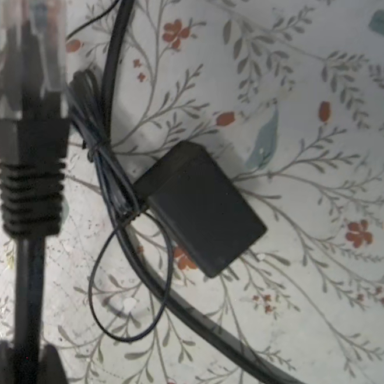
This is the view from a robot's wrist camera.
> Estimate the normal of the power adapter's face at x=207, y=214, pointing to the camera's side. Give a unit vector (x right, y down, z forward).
x=0.40, y=0.21, z=-0.89
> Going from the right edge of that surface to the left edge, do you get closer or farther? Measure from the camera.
Closer.
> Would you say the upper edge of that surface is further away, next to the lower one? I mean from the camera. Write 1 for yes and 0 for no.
0
